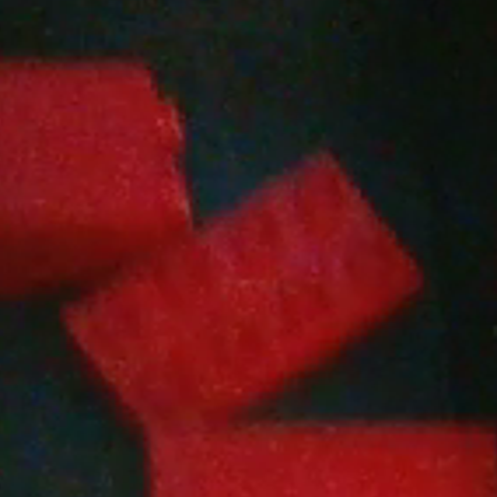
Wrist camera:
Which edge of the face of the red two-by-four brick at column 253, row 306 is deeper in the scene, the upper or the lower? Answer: Upper
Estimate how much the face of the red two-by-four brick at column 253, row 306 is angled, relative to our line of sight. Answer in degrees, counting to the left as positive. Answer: -9
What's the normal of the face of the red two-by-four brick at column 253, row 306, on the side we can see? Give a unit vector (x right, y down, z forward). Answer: x=0.14, y=-0.41, z=-0.90
